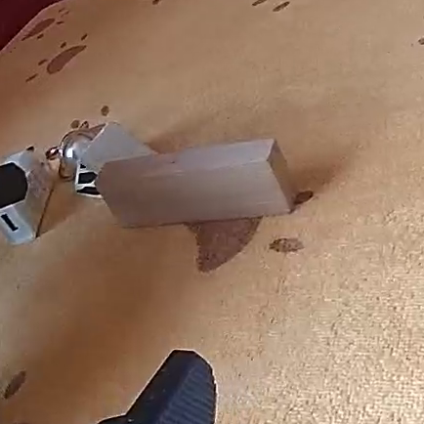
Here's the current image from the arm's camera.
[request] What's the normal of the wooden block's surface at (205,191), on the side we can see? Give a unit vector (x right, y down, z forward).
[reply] x=-0.30, y=0.66, z=-0.69
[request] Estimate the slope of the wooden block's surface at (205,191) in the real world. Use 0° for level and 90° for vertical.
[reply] 85 deg
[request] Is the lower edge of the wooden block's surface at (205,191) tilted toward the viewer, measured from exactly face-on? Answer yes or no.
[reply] no
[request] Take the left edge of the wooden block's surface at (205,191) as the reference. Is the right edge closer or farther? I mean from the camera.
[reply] closer
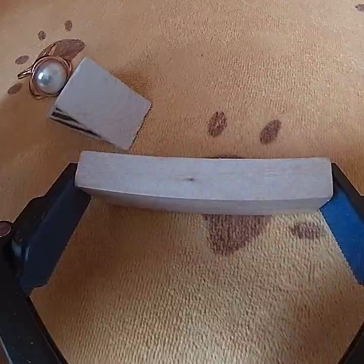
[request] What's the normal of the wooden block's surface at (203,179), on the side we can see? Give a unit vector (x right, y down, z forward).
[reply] x=-0.13, y=-0.25, z=-0.96
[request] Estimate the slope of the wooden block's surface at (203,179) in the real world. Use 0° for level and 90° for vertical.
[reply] 5 deg
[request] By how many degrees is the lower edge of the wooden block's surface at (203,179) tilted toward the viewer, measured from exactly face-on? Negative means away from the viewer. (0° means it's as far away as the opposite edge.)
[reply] 15
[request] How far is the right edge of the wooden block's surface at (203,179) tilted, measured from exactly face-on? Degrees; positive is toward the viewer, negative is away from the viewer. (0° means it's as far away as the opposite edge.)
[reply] 4
